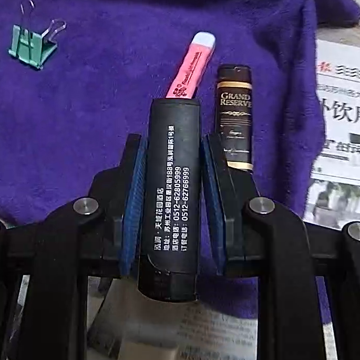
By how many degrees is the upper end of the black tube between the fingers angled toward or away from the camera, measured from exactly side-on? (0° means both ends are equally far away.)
away by 11 degrees

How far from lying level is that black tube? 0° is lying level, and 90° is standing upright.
5 degrees

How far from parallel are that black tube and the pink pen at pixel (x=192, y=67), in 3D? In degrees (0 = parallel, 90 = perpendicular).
18 degrees

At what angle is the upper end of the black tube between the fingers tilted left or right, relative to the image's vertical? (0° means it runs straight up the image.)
right by 3 degrees

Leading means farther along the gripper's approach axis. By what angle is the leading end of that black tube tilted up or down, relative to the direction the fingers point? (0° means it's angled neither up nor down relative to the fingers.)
up by 41 degrees

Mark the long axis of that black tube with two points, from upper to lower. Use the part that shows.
(x=179, y=88) and (x=166, y=302)

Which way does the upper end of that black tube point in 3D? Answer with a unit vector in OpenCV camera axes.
x=0.05, y=-0.97, z=0.23

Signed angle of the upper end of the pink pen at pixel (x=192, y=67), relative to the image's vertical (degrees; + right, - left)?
23

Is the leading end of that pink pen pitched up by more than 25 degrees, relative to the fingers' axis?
yep

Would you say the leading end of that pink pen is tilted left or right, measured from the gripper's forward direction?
right

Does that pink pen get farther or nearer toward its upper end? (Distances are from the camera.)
farther

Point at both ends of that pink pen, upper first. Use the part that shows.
(x=208, y=32) and (x=177, y=103)

